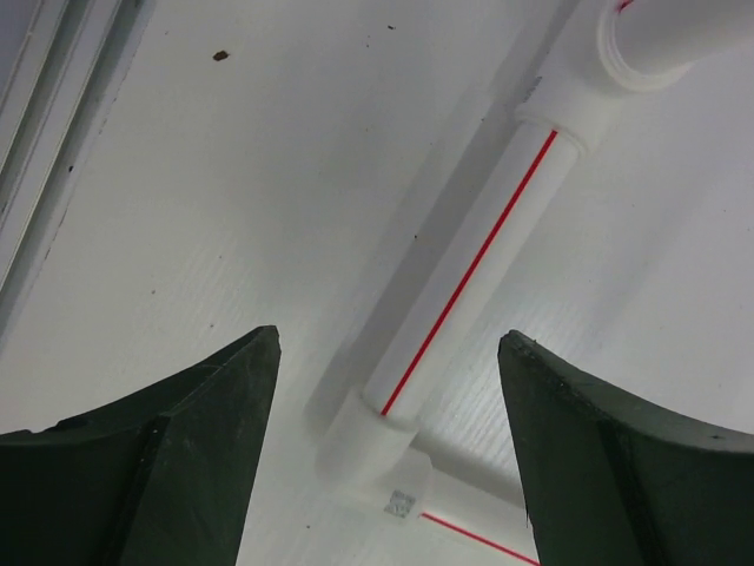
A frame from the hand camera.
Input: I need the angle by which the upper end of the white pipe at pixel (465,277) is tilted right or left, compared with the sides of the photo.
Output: right by 32°
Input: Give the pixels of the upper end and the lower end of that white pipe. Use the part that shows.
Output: (555,131) and (381,414)
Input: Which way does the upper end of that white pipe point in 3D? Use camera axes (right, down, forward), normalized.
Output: [0.50, -0.85, -0.14]
